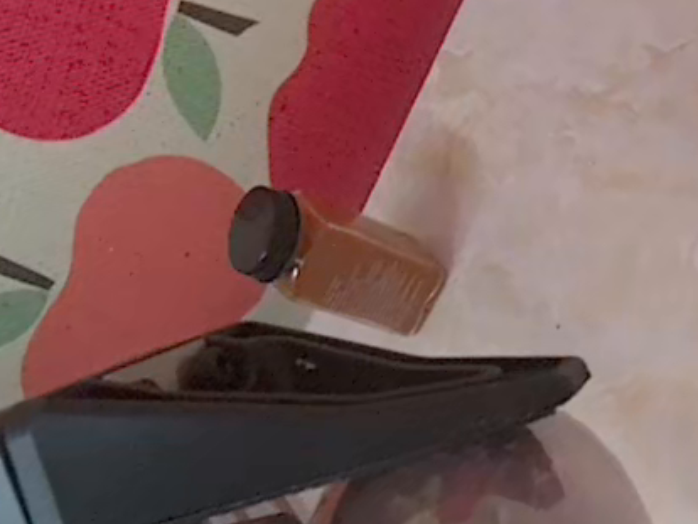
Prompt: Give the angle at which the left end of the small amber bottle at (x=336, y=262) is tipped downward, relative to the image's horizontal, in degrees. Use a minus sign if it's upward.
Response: -22

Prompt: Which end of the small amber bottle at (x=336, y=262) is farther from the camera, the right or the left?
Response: Right

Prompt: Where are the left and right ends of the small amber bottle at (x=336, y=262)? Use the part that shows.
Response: (x=231, y=221) and (x=437, y=302)

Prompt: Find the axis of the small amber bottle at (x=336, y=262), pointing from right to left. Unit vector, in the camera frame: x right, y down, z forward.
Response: (-0.79, -0.29, -0.54)

